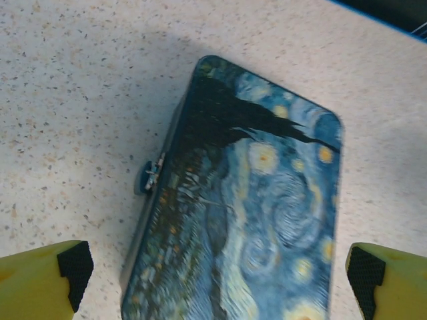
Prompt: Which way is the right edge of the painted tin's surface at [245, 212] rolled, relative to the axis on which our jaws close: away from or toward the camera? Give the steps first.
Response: Normal (right, down, forward): [0.35, -0.22, -0.91]
Line between the fingertips: [1.00, 0.00, -0.02]
Result: away from the camera

